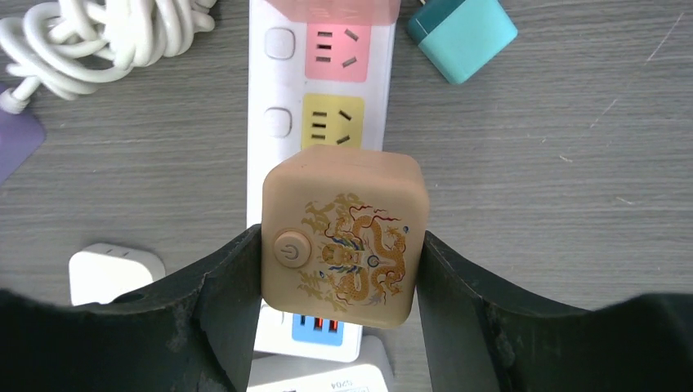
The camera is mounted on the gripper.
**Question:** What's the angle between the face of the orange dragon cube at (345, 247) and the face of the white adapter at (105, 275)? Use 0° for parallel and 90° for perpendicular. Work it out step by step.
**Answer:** Normal (right, down, forward): [-0.14, 0.21, -0.97]
Other normal: [-0.10, 0.25, -0.96]
Result: 4°

